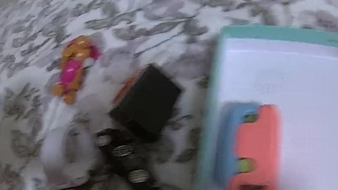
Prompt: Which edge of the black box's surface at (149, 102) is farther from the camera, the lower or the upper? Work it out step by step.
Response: Normal (right, down, forward): (0.48, -0.25, -0.84)
Result: The upper edge

